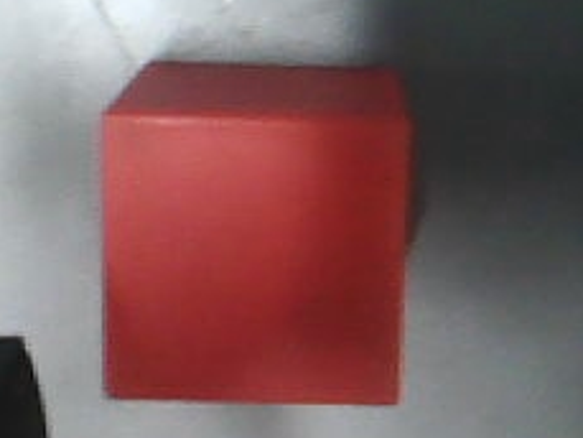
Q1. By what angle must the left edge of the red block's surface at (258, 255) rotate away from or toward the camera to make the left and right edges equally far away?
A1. Turn it toward the camera by 5°.

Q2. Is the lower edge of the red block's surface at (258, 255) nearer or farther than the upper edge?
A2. Farther.

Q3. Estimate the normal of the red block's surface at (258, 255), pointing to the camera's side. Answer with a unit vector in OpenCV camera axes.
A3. x=-0.06, y=0.26, z=-0.96

